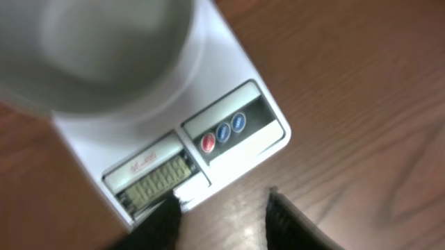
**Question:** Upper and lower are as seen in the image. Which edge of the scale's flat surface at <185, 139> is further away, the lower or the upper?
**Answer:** lower

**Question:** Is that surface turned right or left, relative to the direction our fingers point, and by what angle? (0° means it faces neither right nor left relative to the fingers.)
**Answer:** right by 6 degrees

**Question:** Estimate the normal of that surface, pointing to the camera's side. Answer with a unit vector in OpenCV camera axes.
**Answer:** (0.10, 0.09, -0.99)

